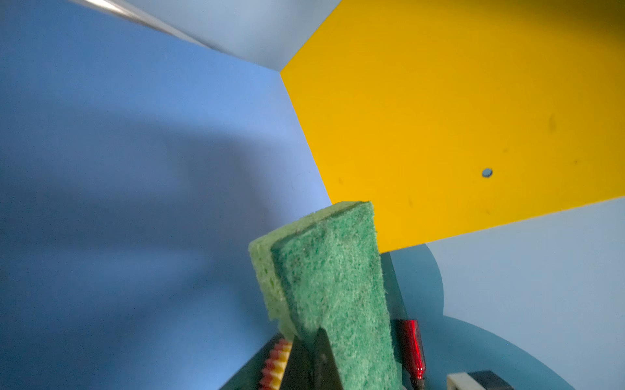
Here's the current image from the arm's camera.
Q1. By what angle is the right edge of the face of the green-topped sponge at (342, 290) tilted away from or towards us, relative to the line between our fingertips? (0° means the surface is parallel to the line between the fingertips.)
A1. Away from us by 45°.

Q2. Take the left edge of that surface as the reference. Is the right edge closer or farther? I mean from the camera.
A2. Farther.

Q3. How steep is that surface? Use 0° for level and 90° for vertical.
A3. 14°.

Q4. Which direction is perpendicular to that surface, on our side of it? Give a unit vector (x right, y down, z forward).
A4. x=0.73, y=-0.12, z=-0.67

